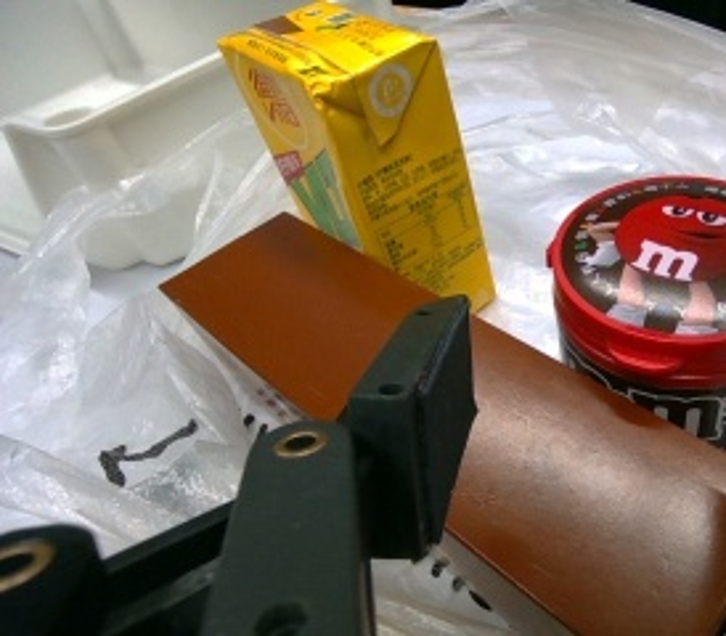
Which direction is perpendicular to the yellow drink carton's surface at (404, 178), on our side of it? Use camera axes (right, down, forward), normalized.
x=0.46, y=0.47, z=-0.75
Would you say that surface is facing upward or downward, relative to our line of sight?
Downward.
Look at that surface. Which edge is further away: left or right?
The right edge.
